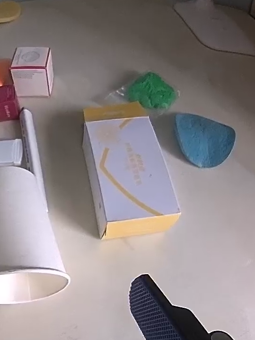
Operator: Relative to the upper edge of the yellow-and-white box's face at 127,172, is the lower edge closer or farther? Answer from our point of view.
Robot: Closer
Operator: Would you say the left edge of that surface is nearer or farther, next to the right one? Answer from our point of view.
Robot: Nearer
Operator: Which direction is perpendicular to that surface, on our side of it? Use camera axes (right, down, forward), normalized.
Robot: (0.16, -0.54, -0.82)
